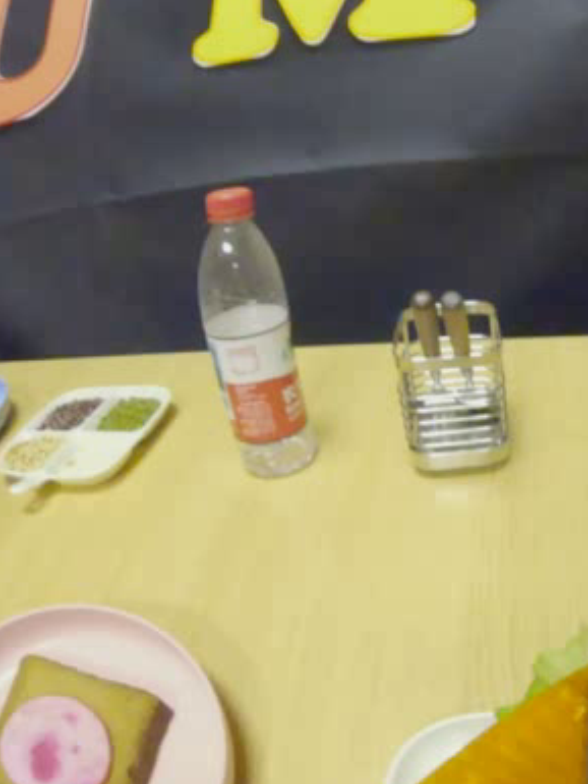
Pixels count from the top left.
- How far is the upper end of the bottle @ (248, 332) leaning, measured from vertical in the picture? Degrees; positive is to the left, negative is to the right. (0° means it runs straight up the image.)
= 11
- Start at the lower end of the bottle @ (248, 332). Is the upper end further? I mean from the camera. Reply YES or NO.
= NO
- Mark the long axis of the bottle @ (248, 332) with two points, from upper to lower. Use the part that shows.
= (230, 187) and (284, 475)
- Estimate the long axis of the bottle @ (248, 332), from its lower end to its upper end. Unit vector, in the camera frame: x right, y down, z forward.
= x=-0.19, y=-0.92, z=-0.33
